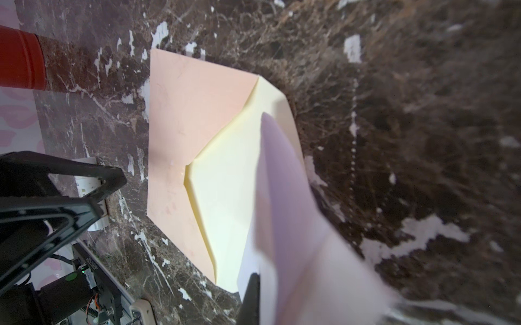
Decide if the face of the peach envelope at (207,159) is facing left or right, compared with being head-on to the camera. Left.
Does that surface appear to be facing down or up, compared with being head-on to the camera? Down.
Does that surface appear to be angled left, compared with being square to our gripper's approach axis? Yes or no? Yes.
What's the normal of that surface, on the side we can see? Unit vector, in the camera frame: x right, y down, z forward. x=-0.53, y=0.16, z=-0.83
